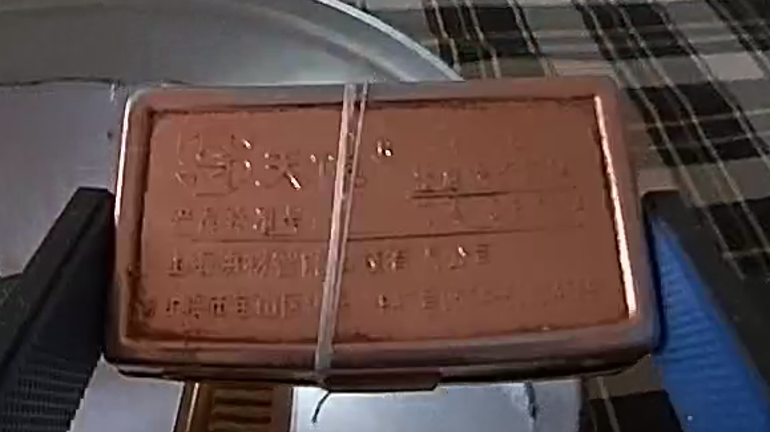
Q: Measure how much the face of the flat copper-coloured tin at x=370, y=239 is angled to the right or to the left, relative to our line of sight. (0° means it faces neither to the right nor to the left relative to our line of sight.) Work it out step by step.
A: Normal (right, down, forward): (-0.03, -0.35, -0.93)
Result: left by 3°
